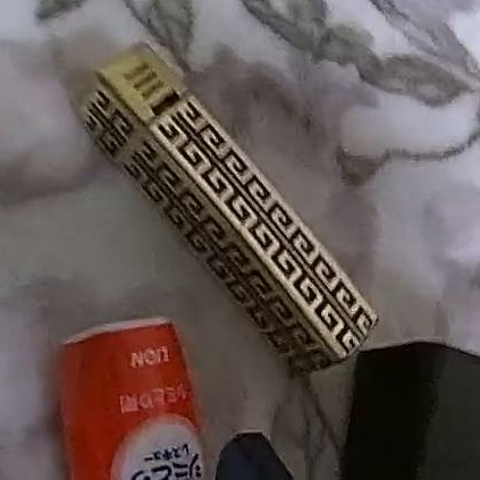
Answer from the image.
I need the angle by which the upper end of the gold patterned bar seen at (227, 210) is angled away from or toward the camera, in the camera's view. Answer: 2° toward
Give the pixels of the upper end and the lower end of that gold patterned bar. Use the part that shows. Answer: (98, 70) and (348, 356)
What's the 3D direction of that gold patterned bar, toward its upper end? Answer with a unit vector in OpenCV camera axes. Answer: (-0.66, -0.75, -0.08)
